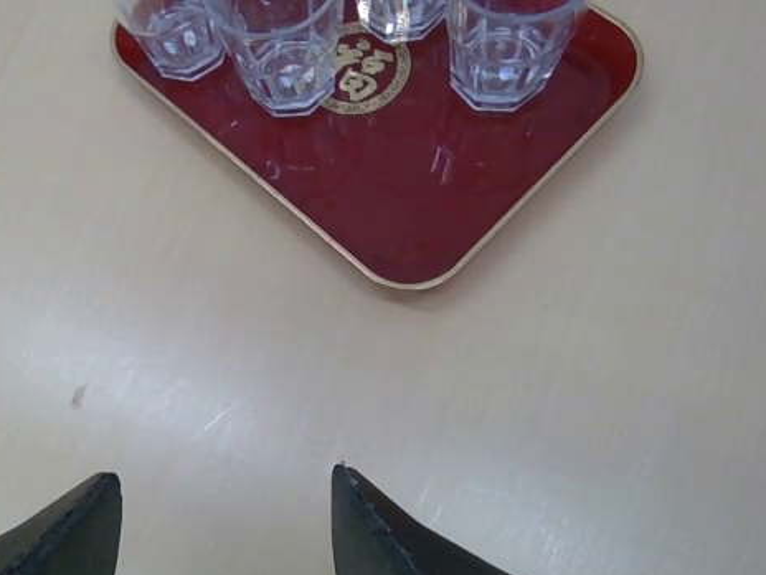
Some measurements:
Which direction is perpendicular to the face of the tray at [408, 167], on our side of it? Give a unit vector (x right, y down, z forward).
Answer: x=-0.01, y=-0.37, z=-0.93
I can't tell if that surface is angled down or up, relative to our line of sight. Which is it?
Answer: up
